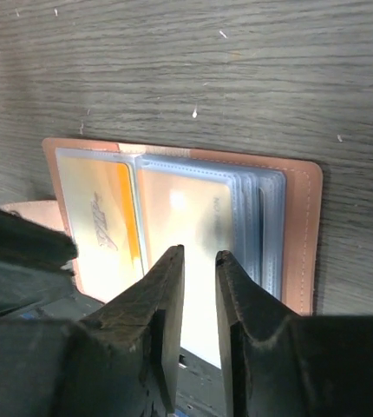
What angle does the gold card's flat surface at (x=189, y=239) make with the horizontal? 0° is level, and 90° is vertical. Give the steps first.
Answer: Normal (right, down, forward): (-0.65, 0.32, -0.69)
Up: (-0.62, 0.33, -0.72)
Result: 2 degrees
